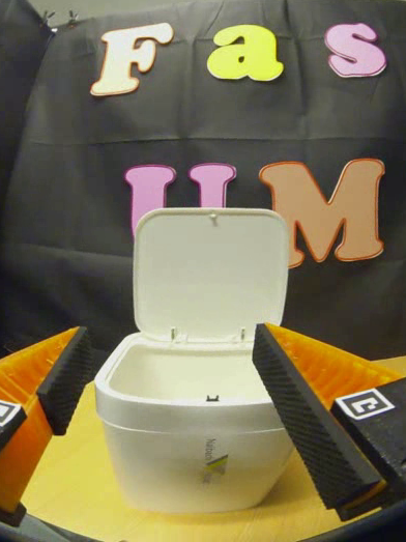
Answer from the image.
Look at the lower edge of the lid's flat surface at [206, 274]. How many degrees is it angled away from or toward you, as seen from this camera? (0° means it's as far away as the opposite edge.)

17° away from me

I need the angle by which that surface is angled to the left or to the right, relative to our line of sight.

5° to the right

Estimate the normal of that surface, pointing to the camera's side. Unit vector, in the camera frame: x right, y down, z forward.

(0.06, 0.28, -0.96)

